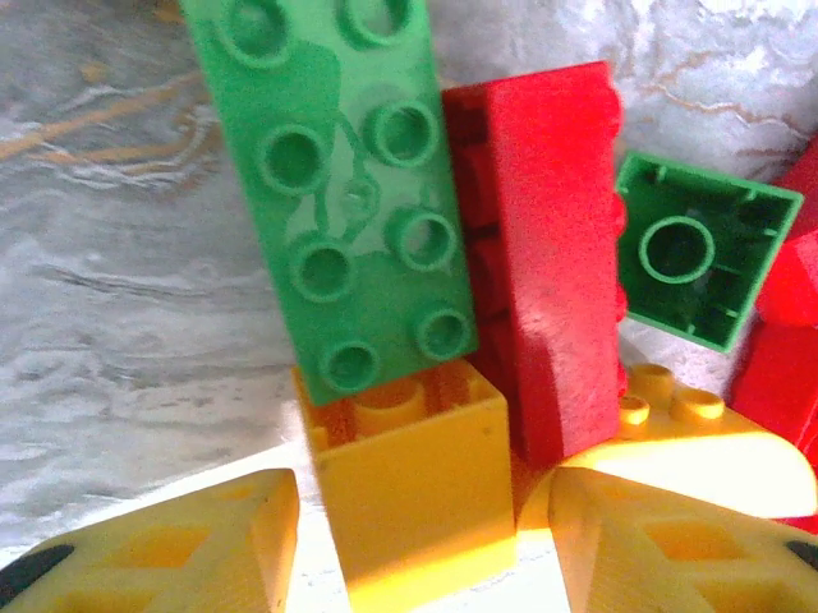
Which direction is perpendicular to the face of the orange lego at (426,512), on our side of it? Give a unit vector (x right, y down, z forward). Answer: [0.27, 0.31, -0.91]
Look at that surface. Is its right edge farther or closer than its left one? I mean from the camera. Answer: Farther
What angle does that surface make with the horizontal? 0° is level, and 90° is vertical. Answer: 3 deg
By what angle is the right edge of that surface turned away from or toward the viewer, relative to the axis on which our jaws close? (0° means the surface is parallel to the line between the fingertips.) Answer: Away from the viewer by 17 deg
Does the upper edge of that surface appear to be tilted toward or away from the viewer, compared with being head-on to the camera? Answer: Toward the viewer
